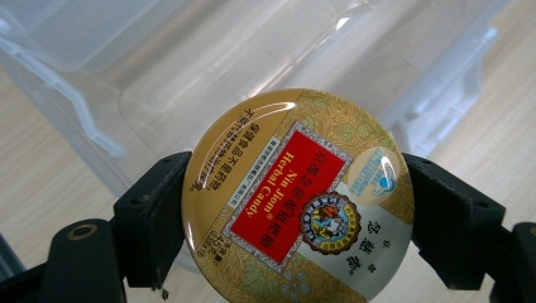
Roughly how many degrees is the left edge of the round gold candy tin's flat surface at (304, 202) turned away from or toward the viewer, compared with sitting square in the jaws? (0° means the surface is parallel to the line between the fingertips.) Toward by 1 degree.
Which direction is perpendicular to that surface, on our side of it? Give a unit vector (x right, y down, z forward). [0.02, -0.10, -1.00]
